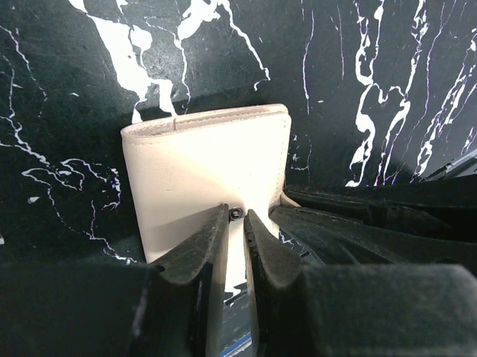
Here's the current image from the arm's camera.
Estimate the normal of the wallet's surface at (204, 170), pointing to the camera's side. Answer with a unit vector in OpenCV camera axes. (0.41, 0.50, -0.76)
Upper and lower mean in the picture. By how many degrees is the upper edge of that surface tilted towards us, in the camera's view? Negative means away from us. 30
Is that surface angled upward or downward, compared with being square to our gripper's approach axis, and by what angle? 17 deg up
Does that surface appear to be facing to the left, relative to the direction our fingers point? No
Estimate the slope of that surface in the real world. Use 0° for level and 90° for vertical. 8 deg
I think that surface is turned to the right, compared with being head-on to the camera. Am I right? Yes
